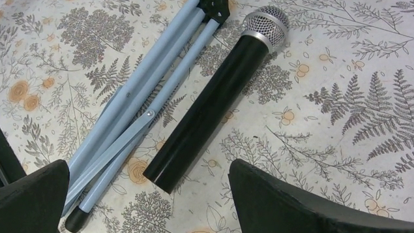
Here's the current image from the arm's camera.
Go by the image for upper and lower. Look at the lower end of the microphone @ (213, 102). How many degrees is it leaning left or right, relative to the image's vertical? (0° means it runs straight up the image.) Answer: left by 35 deg
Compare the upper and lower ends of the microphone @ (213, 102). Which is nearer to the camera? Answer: the lower end
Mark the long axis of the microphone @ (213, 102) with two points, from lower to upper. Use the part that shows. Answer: (155, 184) and (279, 8)
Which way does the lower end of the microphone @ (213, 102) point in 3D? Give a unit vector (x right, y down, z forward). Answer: x=-0.55, y=0.80, z=-0.26
